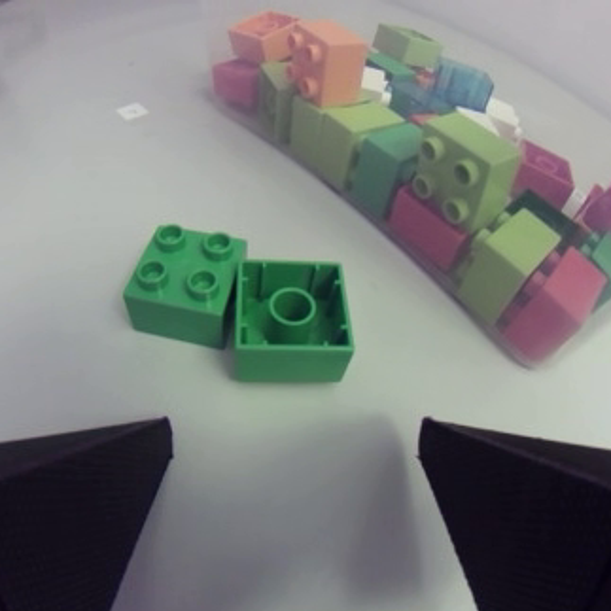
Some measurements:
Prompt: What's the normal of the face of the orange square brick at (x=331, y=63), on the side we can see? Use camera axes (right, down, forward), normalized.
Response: x=-0.78, y=0.48, z=-0.40

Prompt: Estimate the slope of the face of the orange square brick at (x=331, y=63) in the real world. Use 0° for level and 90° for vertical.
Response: 86 deg

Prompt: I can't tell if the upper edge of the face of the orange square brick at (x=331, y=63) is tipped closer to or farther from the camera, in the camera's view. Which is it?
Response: closer

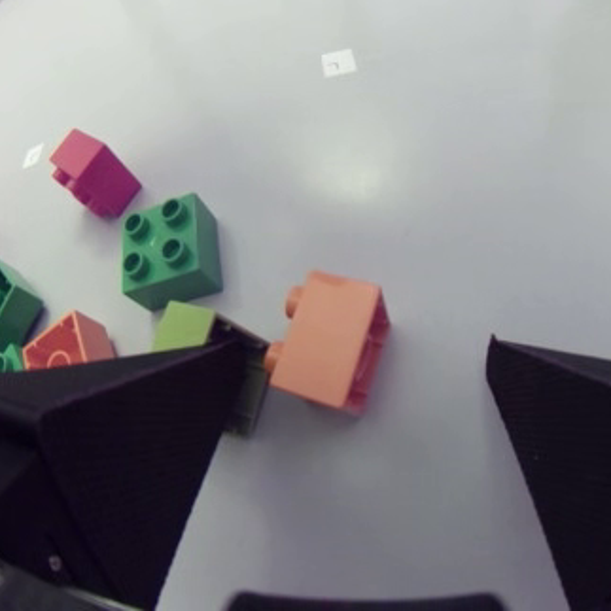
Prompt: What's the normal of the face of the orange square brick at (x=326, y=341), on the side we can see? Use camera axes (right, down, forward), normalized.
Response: x=-0.24, y=-0.32, z=-0.92

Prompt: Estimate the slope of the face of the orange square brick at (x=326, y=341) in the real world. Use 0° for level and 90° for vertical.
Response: 1 deg

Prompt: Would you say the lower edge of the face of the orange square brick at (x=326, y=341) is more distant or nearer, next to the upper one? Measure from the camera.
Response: nearer

